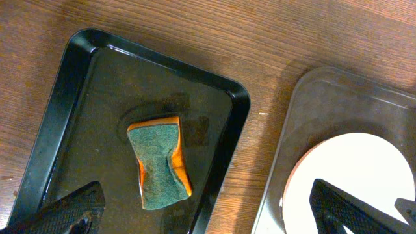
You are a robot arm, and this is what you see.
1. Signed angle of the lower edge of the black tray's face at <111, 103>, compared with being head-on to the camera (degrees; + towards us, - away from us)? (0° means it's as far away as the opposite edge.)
0
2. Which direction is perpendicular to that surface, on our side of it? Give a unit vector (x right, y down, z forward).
(0.15, 0.06, -0.99)
